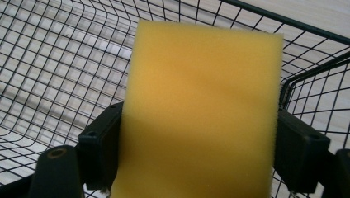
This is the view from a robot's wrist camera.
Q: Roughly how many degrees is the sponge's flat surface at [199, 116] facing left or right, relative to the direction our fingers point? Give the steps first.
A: Normal (right, down, forward): x=-0.05, y=-0.06, z=-1.00
Fingers: x=-0.01, y=-0.31, z=0.95
Result: 4° left
